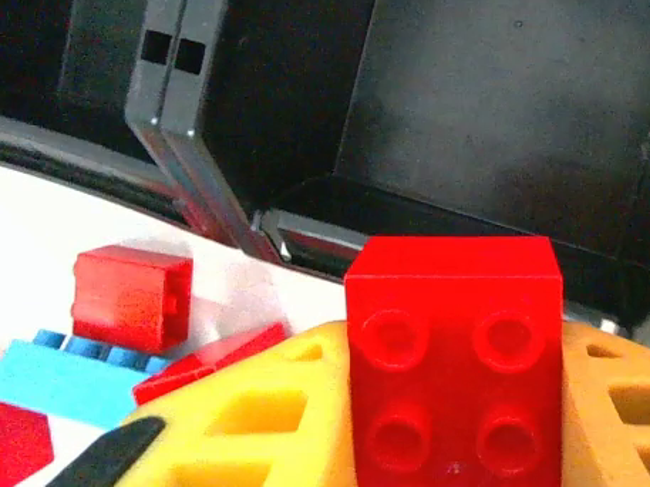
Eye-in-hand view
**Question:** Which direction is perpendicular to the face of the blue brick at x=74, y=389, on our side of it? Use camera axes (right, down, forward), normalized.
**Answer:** x=-0.38, y=-0.16, z=-0.91

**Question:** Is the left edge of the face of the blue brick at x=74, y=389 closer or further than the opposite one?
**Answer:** Further

